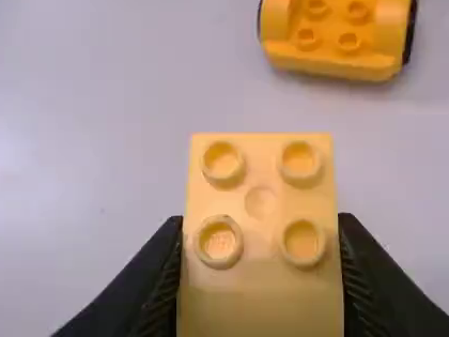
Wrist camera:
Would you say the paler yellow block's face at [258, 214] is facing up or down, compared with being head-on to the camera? Up.
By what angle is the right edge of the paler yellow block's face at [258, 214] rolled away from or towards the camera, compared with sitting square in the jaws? 1 deg towards the camera.
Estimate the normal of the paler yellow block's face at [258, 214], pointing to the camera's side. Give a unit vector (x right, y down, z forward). [-0.11, -0.26, -0.96]
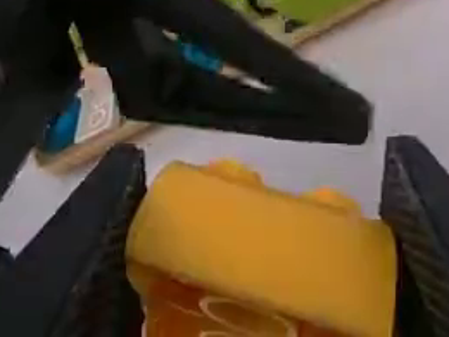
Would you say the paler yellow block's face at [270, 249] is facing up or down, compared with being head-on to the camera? Up.
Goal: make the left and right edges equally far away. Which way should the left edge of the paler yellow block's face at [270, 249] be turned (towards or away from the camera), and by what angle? Turn it 5 deg away from the camera.
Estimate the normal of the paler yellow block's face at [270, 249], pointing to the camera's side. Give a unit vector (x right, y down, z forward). [0.03, -0.45, -0.89]
